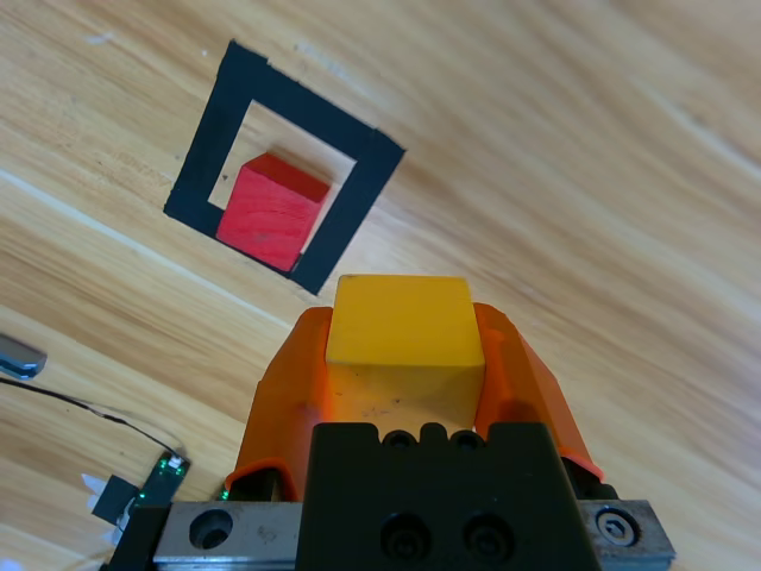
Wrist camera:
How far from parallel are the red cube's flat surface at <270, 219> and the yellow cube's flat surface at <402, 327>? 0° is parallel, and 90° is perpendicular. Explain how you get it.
Normal (right, down, forward): [-0.01, 0.46, -0.89]
Other normal: [-0.03, -0.76, -0.65]
Result: 77 deg.
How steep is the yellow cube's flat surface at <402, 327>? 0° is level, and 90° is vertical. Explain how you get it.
Normal (right, down, forward): [-0.03, -0.76, -0.65]
Up: [-0.06, 0.41, -0.91]
Result: 74 deg.
